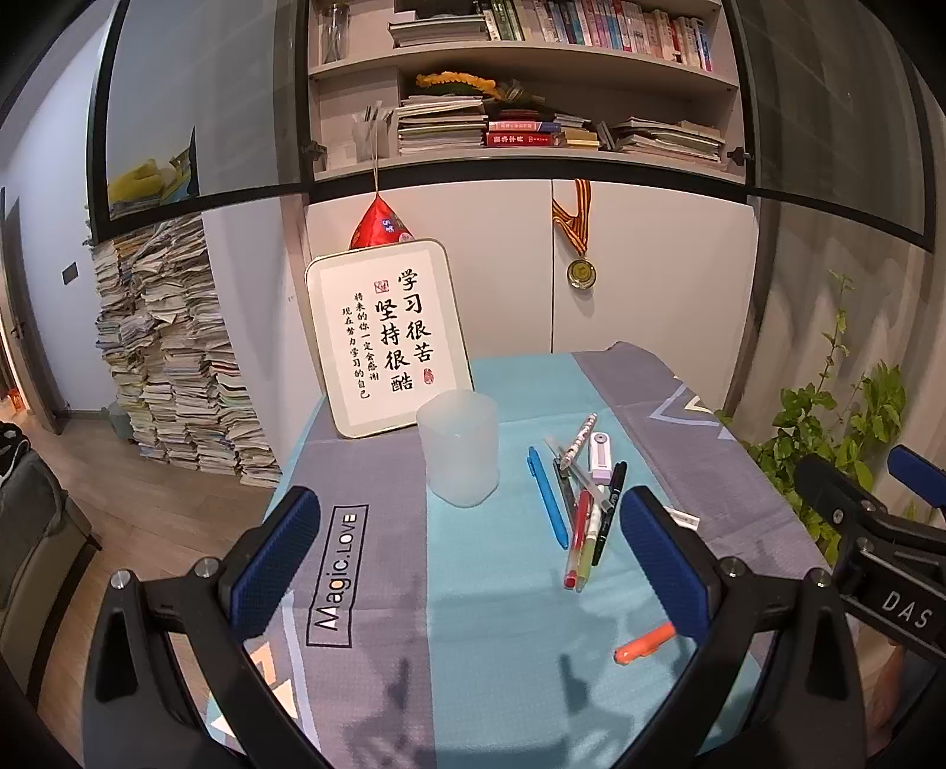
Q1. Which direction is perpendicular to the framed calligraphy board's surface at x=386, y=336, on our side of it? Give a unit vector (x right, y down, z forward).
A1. [0.28, 0.05, -0.96]

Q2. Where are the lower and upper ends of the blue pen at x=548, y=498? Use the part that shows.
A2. x=567, y=549 and x=528, y=447

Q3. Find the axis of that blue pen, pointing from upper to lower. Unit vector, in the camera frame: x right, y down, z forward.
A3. [0.13, 0.51, -0.85]

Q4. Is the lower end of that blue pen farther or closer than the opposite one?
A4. closer

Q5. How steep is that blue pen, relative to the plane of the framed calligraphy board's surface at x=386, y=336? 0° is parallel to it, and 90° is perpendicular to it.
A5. 61°

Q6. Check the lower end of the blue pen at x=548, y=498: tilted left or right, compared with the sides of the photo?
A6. right

